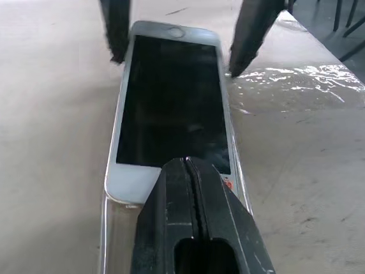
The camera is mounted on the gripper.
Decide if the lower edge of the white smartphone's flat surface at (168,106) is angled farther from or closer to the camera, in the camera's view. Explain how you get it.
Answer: Normal (right, down, forward): (0.15, -0.54, -0.83)
Result: closer to the camera
